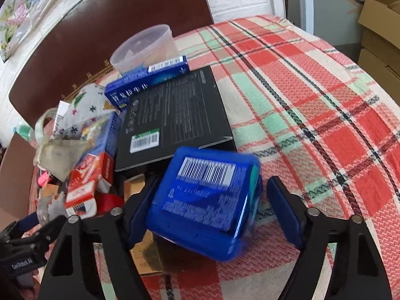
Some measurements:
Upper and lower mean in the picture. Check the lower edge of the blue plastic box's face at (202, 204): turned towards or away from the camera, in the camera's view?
Towards the camera
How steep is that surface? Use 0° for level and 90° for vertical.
0 degrees
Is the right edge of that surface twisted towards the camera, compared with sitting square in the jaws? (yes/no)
Yes
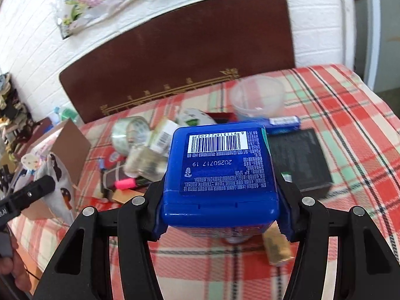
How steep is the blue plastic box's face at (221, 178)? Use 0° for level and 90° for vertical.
12 degrees
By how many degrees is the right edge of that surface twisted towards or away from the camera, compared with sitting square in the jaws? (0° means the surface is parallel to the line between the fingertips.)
Towards the camera by 5 degrees
